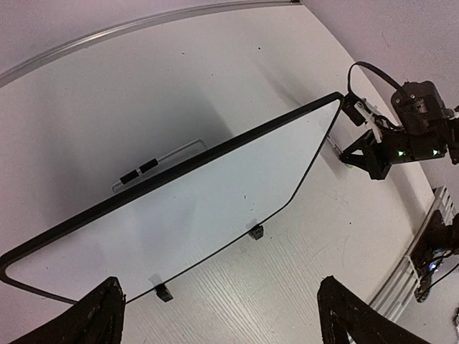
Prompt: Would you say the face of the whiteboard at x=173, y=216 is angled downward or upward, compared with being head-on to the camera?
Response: Downward.

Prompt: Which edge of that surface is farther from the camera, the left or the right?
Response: The right edge.

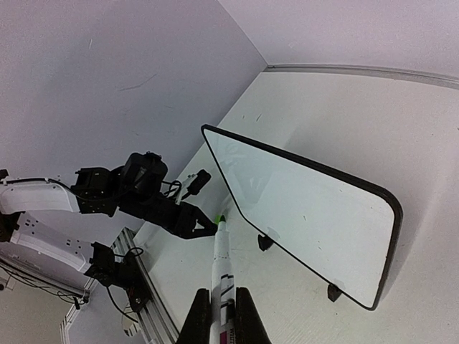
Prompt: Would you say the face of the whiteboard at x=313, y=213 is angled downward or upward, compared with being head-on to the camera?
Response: Downward.

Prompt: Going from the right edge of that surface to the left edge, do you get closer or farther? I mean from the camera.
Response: Farther.

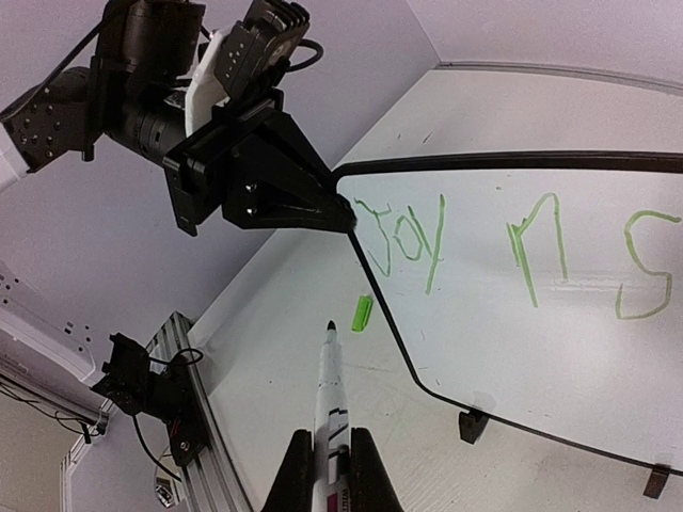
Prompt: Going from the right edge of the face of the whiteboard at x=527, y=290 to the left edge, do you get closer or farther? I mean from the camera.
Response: Farther.

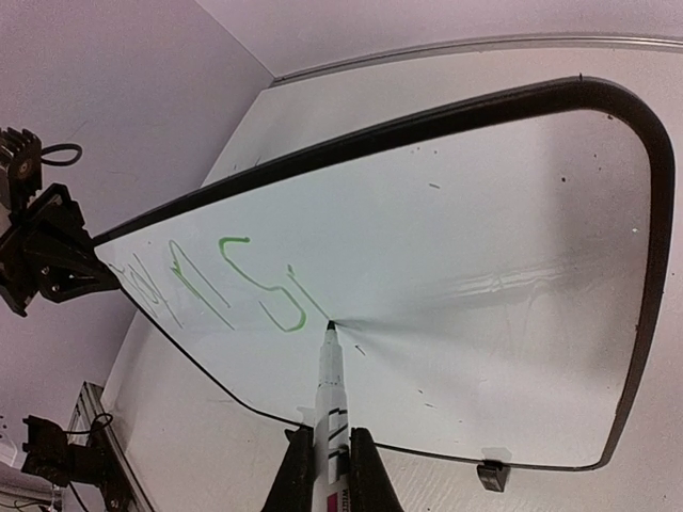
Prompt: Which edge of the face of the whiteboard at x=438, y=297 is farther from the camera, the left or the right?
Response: The left edge.

